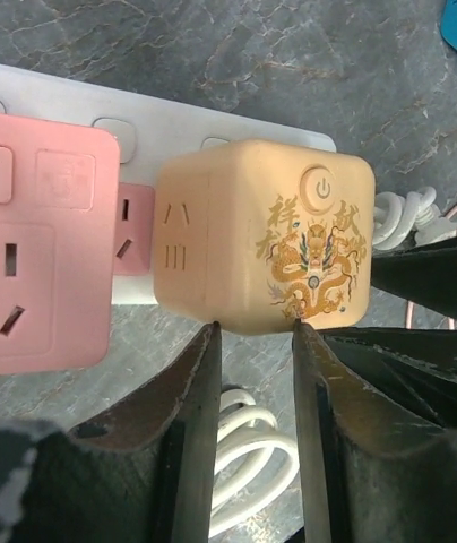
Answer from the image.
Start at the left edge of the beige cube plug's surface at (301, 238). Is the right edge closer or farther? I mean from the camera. farther
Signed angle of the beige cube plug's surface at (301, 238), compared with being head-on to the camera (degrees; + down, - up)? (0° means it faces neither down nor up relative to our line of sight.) 3
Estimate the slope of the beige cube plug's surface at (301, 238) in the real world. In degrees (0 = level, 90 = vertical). 3 deg
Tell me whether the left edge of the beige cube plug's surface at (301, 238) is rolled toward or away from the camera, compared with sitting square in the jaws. toward
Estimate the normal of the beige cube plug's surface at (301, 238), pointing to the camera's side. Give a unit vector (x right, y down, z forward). (0.46, 0.10, -0.89)
